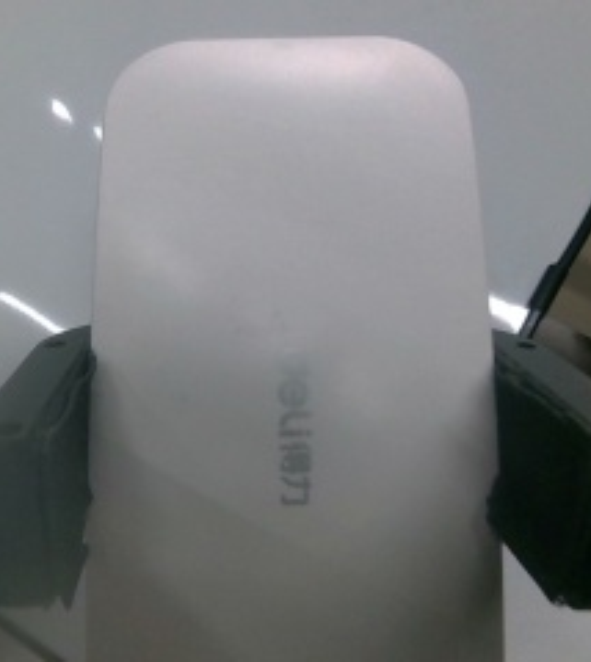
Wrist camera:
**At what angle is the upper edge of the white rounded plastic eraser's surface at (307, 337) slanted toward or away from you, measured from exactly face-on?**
11 degrees away from me

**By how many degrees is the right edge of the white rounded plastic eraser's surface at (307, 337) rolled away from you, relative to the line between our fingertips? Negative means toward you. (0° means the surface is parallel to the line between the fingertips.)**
-2

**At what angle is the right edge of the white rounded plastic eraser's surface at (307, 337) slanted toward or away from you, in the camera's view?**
6 degrees away from me

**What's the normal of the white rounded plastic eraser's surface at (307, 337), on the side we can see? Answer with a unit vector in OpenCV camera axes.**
(0.08, -0.20, -0.98)

